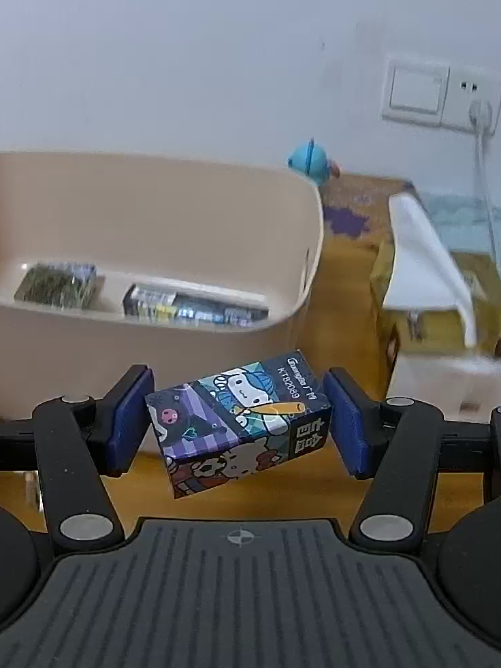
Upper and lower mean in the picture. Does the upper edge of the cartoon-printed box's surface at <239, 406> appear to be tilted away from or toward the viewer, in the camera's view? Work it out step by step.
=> Normal (right, down, forward): [0.05, -0.67, -0.74]
Result: Away from the viewer
